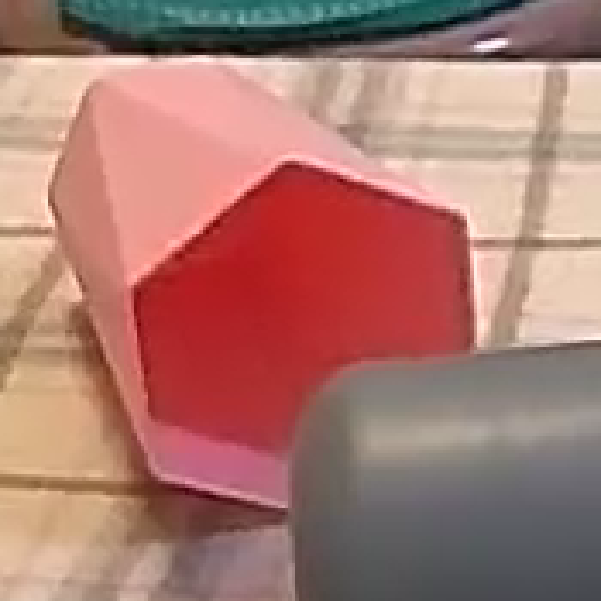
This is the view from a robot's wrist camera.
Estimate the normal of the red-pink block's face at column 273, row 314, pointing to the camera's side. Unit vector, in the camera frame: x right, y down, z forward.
[0.29, 0.37, -0.88]
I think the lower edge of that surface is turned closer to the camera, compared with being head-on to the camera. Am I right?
Nope
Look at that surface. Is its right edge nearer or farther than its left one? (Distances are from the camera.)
Farther
